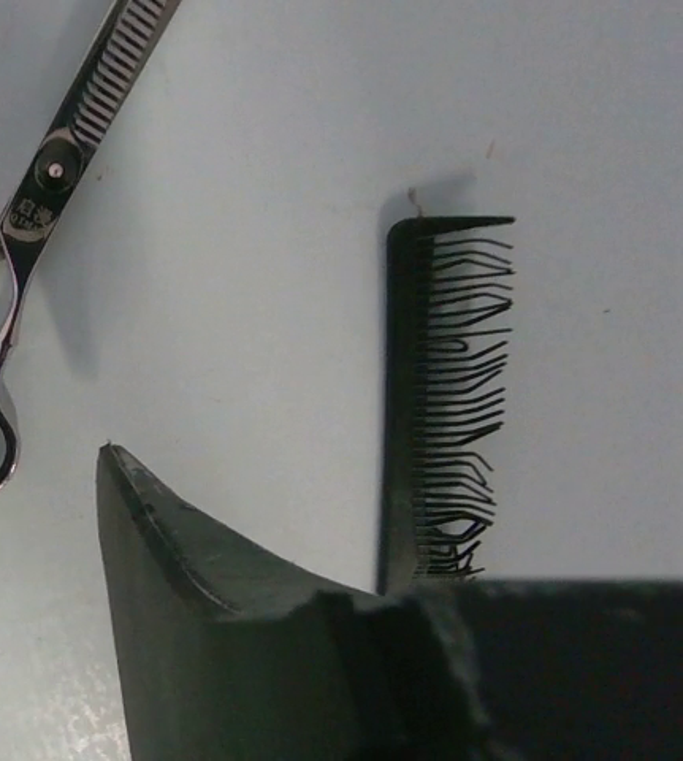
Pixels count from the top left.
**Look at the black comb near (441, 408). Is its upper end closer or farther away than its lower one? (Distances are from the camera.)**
closer

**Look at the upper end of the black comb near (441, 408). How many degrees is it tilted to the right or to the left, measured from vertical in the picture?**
right by 4 degrees

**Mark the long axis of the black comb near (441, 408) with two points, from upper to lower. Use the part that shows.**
(455, 215) and (426, 601)

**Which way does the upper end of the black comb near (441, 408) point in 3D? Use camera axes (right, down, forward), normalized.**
(0.03, -0.96, -0.29)

